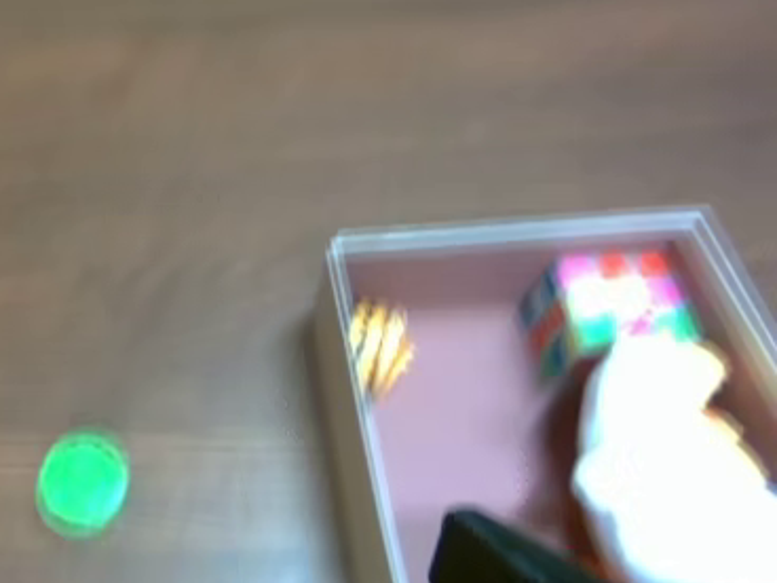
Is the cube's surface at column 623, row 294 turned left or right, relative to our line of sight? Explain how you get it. Normal (right, down, forward): x=0.19, y=-0.48, z=-0.86
Result: right
